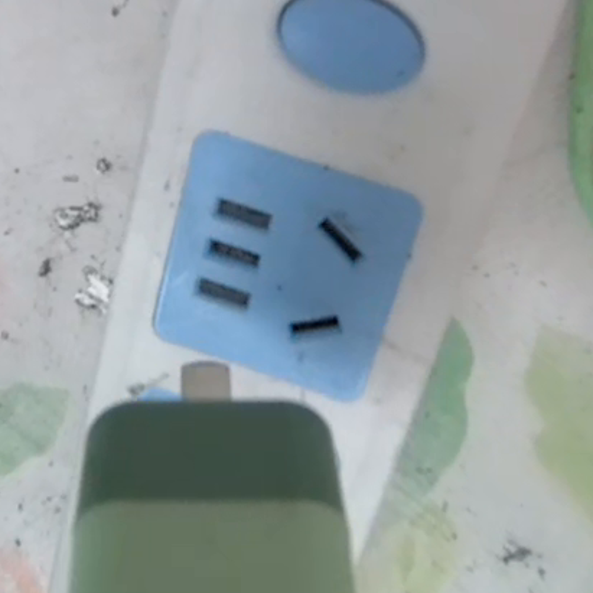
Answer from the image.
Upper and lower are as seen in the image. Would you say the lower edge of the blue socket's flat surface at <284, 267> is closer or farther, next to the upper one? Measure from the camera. Farther.
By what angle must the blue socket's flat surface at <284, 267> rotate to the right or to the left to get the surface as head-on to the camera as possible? Turn it to the right by 7 deg.
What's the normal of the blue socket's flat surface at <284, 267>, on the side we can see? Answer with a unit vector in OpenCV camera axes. [-0.10, 0.45, -0.89]
